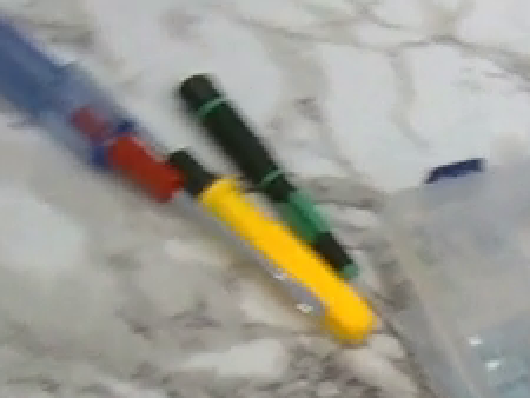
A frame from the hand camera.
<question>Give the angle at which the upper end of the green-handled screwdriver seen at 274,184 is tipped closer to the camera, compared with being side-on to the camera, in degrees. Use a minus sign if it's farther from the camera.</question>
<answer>-19</answer>
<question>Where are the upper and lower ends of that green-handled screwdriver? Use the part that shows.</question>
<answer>185,79 and 353,277</answer>
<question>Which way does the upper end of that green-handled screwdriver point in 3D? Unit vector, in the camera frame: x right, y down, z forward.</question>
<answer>[-0.60, -0.73, 0.31]</answer>
